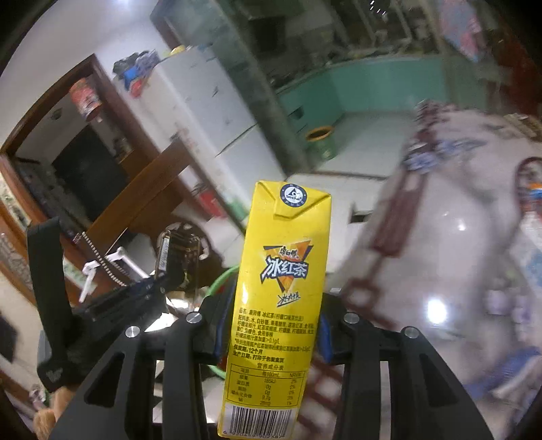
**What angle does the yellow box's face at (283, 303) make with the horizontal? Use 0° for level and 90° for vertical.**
42 degrees.

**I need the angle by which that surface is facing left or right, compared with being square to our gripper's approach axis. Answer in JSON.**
{"direction": "right", "degrees": 3}

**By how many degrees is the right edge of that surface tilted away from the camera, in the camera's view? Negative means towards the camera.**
6

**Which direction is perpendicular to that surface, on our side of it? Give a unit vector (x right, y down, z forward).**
(0.05, -0.28, -0.96)

